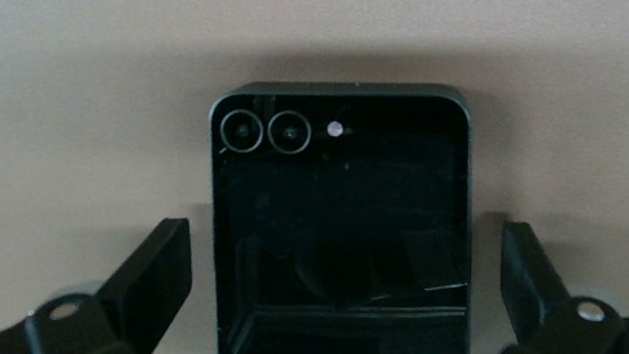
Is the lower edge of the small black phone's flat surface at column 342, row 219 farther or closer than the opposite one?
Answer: farther
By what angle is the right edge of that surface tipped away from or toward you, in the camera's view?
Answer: toward by 7 deg
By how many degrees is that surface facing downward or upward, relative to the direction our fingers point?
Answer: up by 2 deg
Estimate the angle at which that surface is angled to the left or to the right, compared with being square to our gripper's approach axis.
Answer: left by 2 deg
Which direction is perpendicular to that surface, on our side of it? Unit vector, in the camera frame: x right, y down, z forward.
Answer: x=-0.16, y=0.32, z=-0.94
